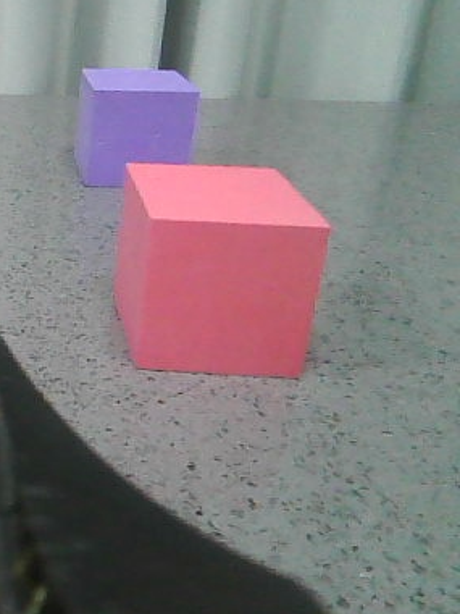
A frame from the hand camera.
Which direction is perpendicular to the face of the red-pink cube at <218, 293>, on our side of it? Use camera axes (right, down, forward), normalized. (0.20, 0.48, -0.86)
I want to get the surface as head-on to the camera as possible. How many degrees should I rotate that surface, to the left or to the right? turn it 12 deg to the left
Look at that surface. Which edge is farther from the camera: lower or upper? the lower edge
